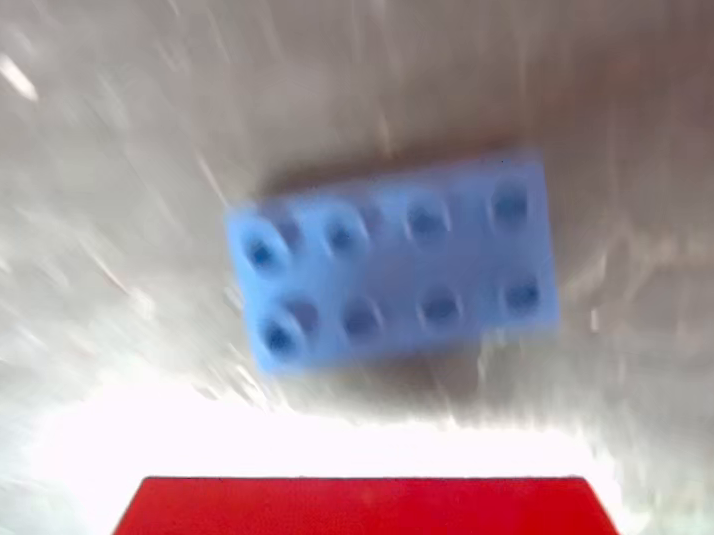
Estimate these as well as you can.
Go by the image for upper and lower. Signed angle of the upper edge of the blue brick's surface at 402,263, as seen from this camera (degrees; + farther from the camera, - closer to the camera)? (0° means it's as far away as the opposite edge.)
-5
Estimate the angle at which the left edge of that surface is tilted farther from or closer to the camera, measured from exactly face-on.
2 deg farther from the camera.
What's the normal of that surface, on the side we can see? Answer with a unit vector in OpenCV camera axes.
(-0.10, 0.09, -0.99)
